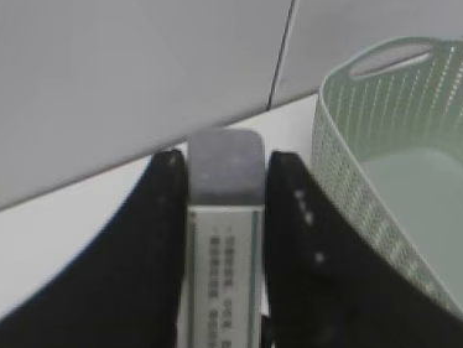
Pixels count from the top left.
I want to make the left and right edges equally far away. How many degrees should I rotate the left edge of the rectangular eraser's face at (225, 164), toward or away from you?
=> Turn it away from me by 3 degrees.
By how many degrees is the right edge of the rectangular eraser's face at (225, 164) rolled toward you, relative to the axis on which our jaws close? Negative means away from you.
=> -1
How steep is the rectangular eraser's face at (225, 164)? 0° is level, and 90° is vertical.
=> 4 degrees.
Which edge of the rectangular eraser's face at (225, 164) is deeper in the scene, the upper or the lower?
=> The upper edge.
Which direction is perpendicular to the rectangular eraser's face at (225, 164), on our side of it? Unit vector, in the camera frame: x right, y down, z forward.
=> x=0.05, y=-0.57, z=-0.82
